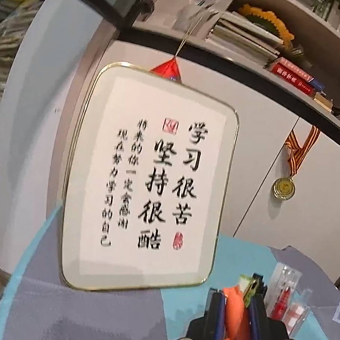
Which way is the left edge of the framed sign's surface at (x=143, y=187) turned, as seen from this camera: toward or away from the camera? Toward the camera.
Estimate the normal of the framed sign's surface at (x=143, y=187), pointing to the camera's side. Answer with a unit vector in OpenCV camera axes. x=0.41, y=-0.05, z=-0.91
